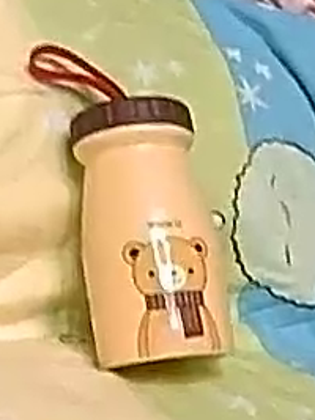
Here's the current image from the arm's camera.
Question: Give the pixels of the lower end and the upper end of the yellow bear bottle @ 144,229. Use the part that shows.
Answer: 158,369 and 130,90

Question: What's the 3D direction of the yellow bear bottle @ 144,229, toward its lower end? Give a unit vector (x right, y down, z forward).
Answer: (0.09, 0.94, -0.33)

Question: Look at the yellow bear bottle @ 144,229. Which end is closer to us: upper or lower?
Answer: The lower end.

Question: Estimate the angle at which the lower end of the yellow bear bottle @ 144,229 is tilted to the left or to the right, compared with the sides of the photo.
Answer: To the right by 6°.

